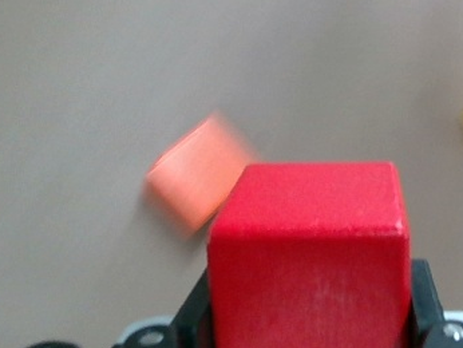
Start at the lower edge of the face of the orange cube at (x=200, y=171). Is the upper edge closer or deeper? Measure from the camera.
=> Deeper.
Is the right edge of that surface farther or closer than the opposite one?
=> Farther.
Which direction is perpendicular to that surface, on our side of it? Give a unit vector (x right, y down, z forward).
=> [0.21, -0.26, -0.94]
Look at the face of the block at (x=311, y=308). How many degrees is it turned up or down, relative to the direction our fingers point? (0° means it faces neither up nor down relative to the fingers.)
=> 4 deg down.
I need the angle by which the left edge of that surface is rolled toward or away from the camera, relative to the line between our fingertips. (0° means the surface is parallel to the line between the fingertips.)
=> 1 deg away.
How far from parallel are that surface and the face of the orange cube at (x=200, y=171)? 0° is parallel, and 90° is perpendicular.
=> 42 deg.
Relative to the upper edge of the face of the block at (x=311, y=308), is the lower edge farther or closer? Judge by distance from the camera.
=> Farther.
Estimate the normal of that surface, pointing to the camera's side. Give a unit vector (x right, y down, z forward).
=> [-0.24, 0.30, -0.92]
